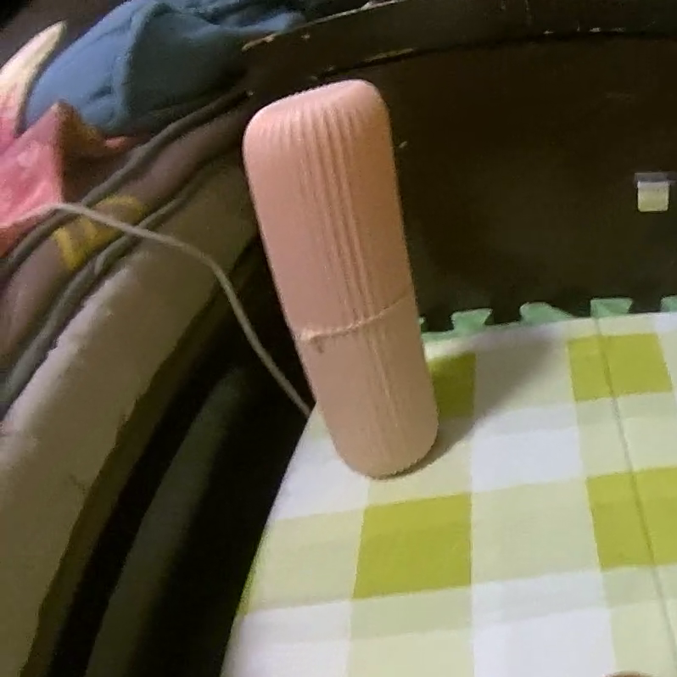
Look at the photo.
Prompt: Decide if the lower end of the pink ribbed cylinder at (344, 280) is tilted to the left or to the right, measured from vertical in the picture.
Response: right

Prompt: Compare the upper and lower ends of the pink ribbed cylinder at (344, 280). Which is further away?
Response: lower

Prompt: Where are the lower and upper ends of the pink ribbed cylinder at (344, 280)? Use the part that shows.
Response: (397, 472) and (311, 89)

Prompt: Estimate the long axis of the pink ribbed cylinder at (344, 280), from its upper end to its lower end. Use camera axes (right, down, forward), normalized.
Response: (0.27, 0.84, 0.48)

